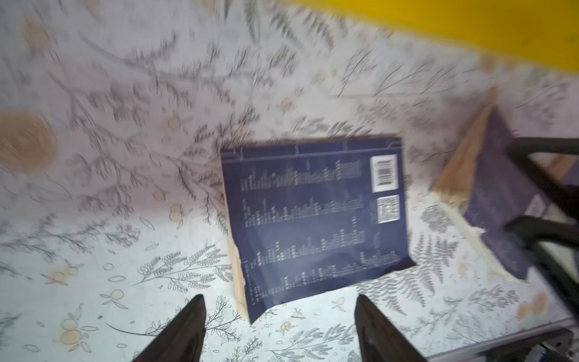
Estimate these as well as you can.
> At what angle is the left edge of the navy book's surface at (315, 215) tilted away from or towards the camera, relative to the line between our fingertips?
15° towards
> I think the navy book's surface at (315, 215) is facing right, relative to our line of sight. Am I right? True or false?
true
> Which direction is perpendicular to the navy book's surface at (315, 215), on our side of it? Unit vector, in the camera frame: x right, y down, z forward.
[0.32, -0.01, -0.95]
